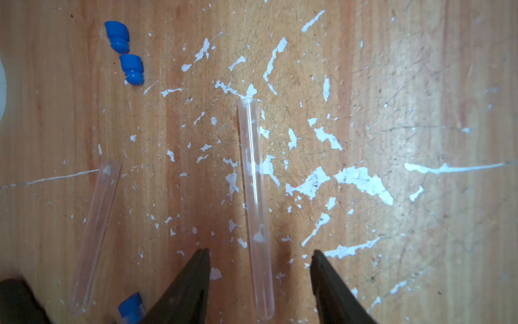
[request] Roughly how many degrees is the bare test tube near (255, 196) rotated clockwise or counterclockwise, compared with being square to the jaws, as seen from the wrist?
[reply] 5° CCW
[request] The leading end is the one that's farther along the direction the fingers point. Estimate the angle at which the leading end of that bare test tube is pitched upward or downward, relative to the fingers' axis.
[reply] 62° up
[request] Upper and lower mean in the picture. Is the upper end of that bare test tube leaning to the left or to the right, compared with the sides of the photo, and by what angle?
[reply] 5° left
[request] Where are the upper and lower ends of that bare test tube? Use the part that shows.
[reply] (247, 98) and (265, 319)
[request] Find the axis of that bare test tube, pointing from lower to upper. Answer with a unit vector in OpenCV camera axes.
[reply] x=-0.09, y=-1.00, z=-0.01
